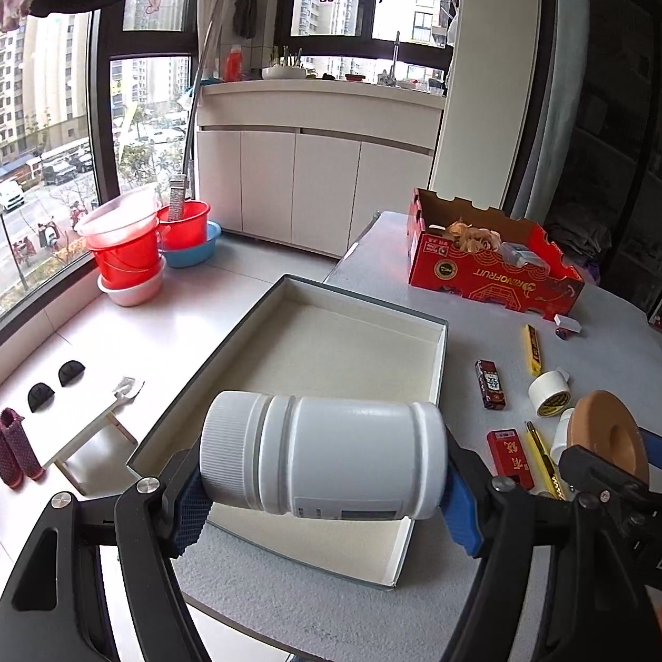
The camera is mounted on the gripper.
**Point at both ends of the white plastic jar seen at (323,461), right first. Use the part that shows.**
(447,463) and (199,446)

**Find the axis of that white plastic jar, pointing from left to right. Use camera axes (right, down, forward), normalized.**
(1.00, 0.05, -0.05)

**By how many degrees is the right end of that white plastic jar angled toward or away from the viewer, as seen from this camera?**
3 deg toward the viewer.

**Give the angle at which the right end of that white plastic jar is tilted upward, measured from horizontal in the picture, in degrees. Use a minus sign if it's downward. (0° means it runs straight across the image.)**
-4

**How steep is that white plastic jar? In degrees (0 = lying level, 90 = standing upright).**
7 deg.

